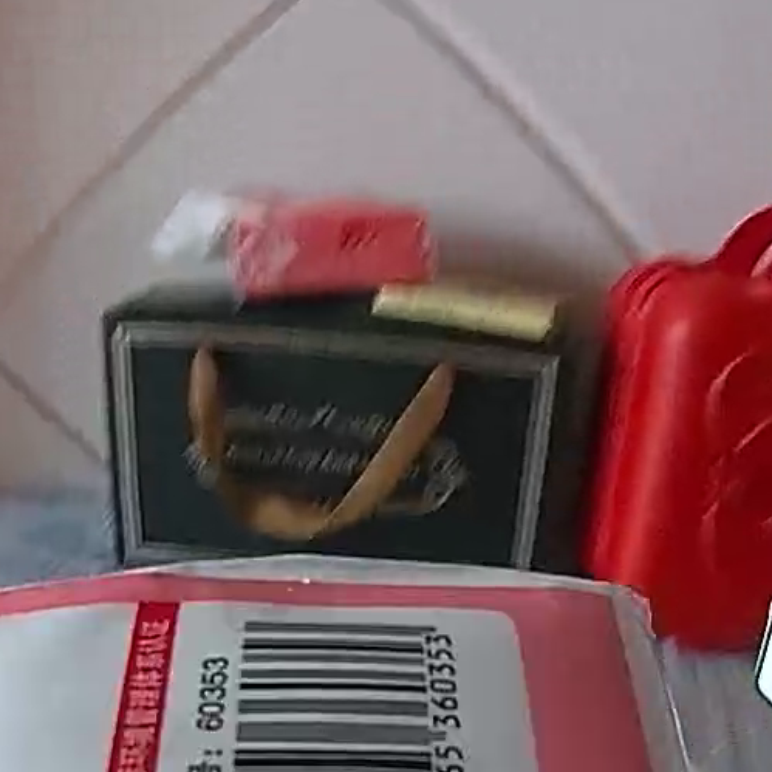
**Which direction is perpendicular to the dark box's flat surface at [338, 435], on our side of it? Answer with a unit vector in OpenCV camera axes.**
(-0.12, 0.24, -0.96)

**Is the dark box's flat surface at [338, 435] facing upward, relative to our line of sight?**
No.

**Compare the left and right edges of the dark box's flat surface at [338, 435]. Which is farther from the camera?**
The left edge.

